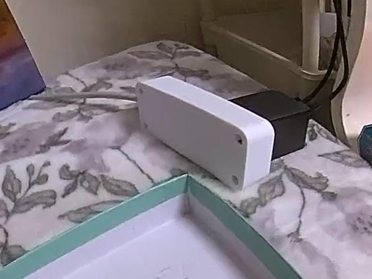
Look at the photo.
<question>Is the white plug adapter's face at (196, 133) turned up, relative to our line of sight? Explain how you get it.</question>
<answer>Normal (right, down, forward): [-0.75, 0.29, -0.59]
Result: No.</answer>
